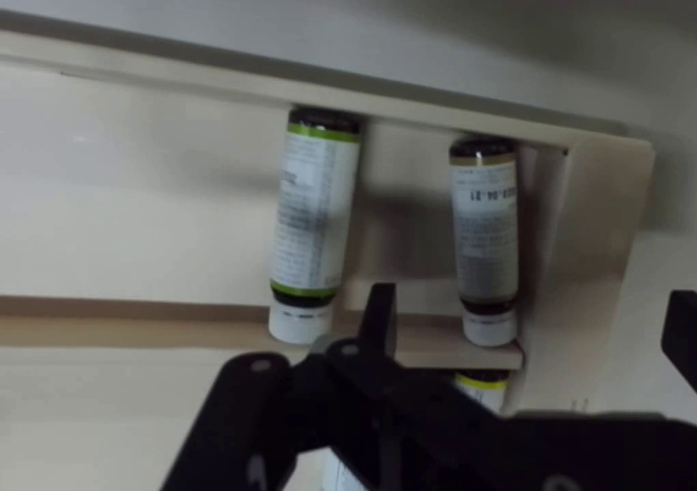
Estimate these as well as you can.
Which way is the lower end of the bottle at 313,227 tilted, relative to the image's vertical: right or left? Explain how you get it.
Ends: lower 296,343; upper 330,111
Result: left
